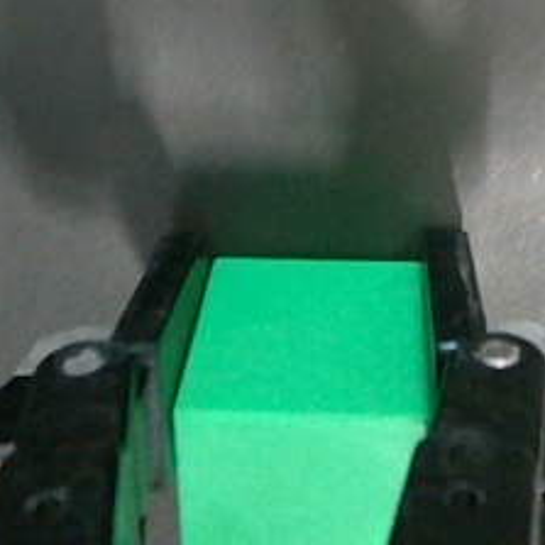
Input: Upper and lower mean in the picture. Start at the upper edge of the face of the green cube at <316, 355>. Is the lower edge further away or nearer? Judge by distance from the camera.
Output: Nearer.
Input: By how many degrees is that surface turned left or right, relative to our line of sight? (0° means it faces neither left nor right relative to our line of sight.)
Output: 0°.
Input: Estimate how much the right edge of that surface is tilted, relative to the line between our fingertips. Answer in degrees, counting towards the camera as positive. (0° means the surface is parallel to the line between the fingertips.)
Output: -3
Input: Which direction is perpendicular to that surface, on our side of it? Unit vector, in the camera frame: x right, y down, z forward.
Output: [-0.02, -0.78, -0.63]
